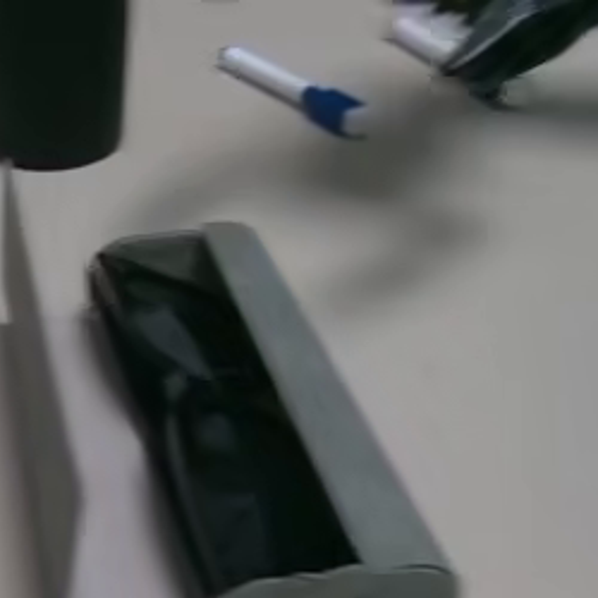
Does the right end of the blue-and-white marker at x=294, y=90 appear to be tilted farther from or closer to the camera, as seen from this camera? closer to the camera
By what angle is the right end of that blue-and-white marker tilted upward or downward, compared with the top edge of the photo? downward by 27°
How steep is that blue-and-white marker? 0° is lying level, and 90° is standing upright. 1°
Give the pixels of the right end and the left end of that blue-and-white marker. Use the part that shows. x=368, y=128 and x=220, y=52
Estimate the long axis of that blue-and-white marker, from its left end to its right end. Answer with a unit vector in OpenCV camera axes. [0.55, 0.44, -0.71]
